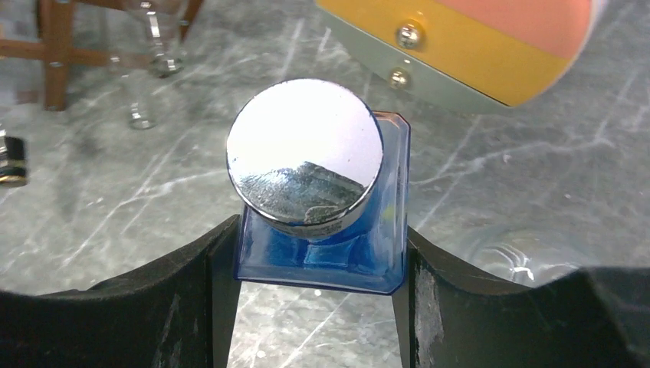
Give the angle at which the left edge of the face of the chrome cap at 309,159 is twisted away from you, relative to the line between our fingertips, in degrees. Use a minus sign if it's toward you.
5

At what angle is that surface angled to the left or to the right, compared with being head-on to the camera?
10 deg to the left

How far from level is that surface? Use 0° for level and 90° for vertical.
5 deg

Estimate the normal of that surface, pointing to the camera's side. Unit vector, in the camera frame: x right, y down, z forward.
[-0.12, -0.07, -0.99]

